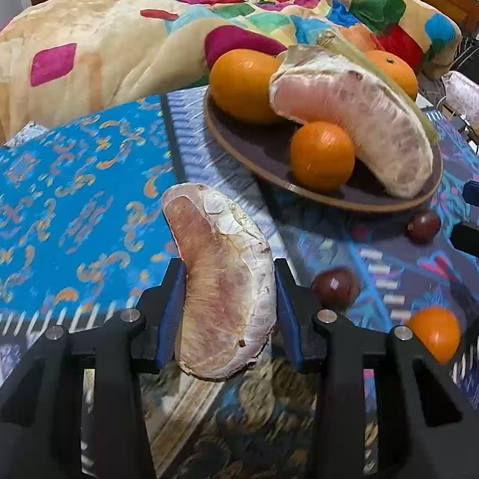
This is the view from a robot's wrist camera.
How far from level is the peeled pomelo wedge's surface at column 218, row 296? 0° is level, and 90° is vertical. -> 23°
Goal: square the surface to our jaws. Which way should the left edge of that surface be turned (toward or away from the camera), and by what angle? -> turn it toward the camera by 22°
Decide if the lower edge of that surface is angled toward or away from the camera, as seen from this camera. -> toward the camera
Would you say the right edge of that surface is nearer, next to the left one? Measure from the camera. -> yes
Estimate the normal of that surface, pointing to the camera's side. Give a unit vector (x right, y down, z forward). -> [-0.33, -0.33, -0.88]
